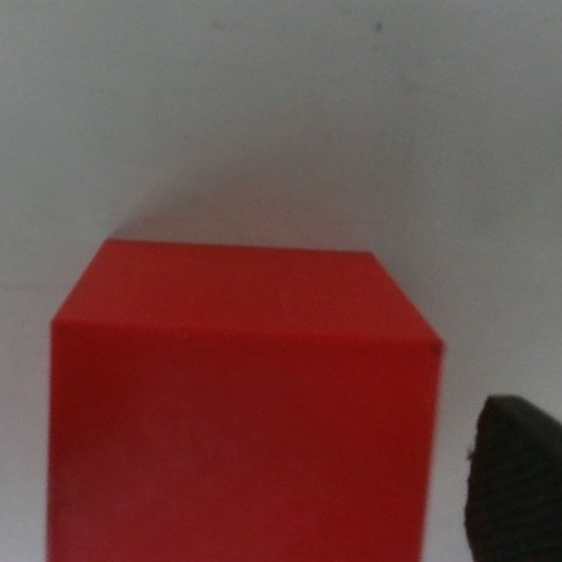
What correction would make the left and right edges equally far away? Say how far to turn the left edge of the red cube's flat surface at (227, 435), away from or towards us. turn it away from us by 3 degrees
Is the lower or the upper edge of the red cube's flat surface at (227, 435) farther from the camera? lower
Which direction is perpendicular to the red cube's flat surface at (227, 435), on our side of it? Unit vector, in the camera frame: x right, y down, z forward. x=0.12, y=0.22, z=-0.97
